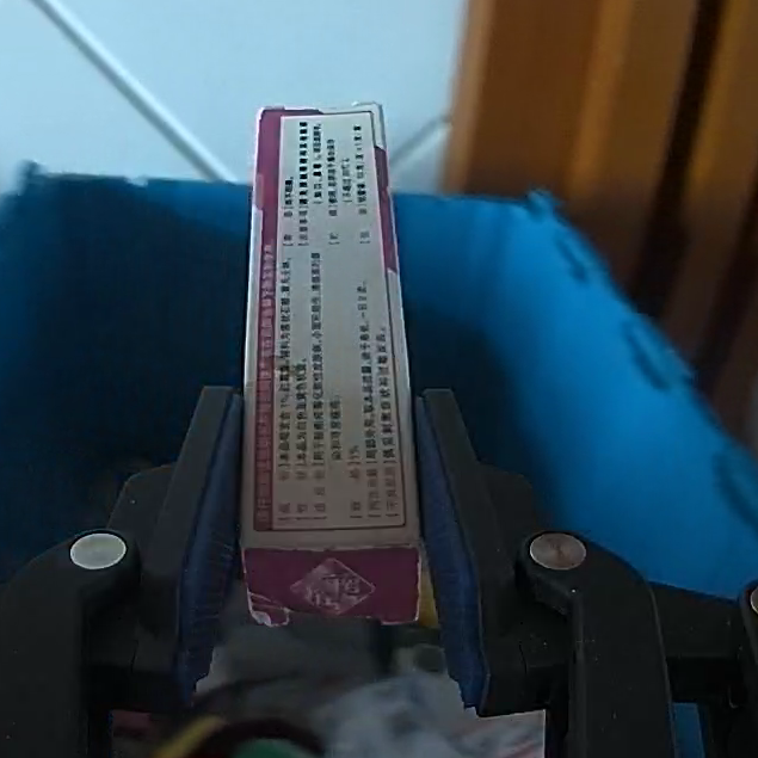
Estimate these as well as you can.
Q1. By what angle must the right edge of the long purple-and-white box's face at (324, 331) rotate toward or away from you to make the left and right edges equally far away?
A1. 0°

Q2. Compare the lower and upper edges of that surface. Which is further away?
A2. the upper edge

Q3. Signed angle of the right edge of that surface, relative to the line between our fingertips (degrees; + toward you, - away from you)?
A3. 0

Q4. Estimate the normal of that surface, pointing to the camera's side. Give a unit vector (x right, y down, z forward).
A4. [0.06, -0.45, -0.89]

